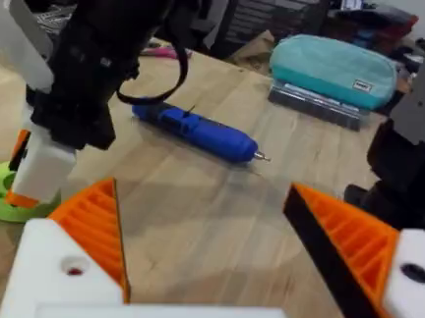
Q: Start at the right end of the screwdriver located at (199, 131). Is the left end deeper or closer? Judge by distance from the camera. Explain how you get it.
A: Ends: left (134, 103); right (269, 161)
Axis, right to left (right, down, forward): [-0.89, -0.42, 0.19]
Result: deeper
